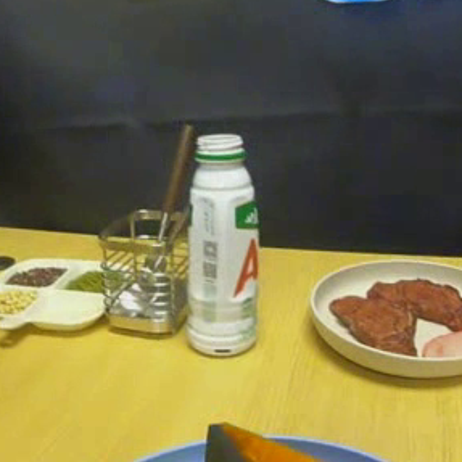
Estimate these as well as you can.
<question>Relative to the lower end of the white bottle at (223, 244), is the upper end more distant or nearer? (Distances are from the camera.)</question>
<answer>Nearer.</answer>
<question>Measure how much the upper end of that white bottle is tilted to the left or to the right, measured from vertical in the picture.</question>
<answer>1 deg right.</answer>
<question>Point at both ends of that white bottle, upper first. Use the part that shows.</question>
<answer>(222, 134) and (220, 355)</answer>
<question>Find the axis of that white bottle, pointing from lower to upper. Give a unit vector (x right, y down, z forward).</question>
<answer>(0.01, -0.97, -0.22)</answer>
